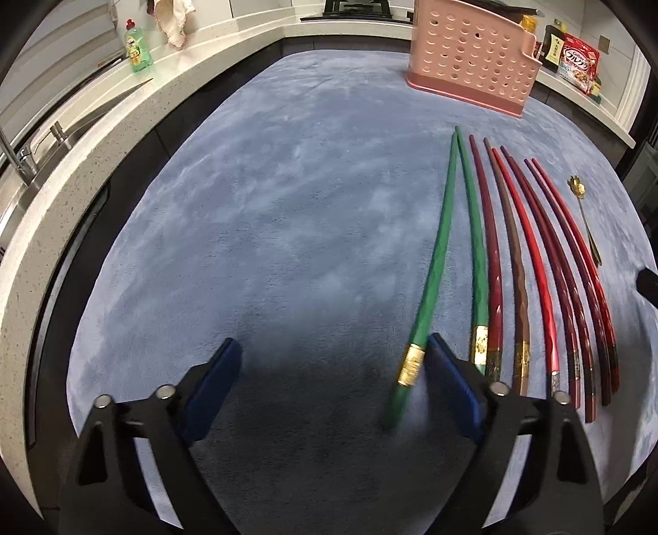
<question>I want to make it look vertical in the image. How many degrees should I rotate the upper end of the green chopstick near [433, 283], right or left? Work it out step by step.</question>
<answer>Ends: upper [454, 132]; lower [386, 428]
Result: Turn it 13 degrees left</answer>
